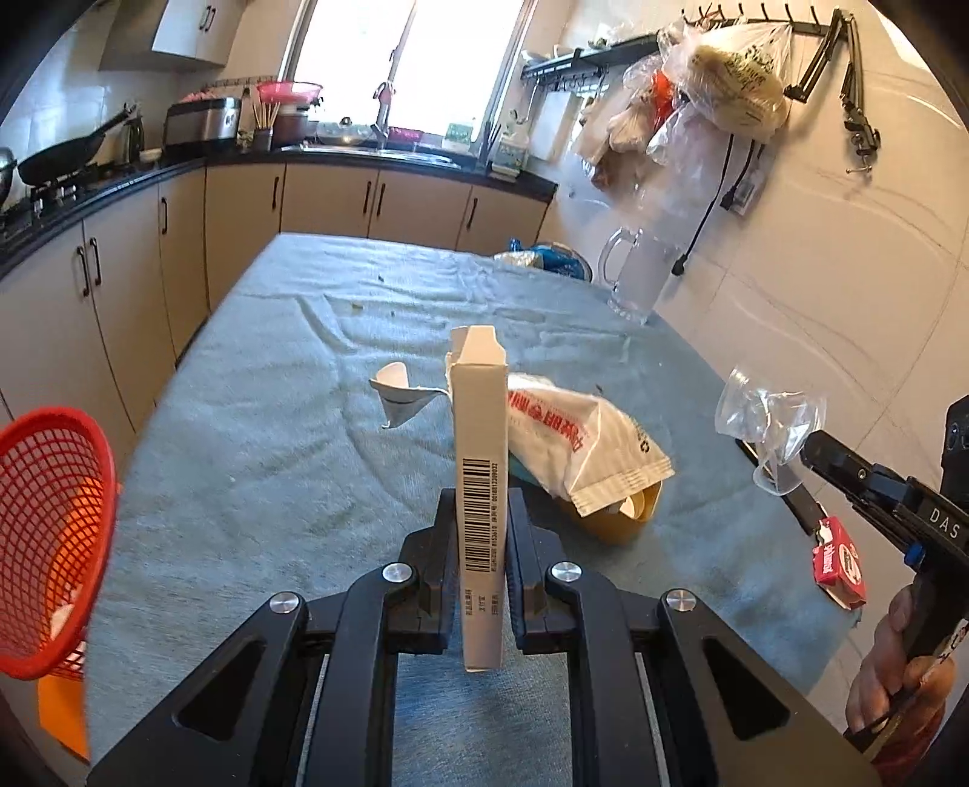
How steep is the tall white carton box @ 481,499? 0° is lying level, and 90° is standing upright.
59 degrees.
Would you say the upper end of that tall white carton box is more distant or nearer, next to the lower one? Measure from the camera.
Nearer.
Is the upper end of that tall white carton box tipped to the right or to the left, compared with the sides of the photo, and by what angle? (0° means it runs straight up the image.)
To the left by 1 degree.
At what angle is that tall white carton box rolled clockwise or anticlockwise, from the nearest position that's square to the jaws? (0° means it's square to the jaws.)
Anticlockwise by 1 degree.
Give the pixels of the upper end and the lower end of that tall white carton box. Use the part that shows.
480,325 and 483,671
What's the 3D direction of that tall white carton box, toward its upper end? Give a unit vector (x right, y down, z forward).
(-0.01, -0.98, -0.19)
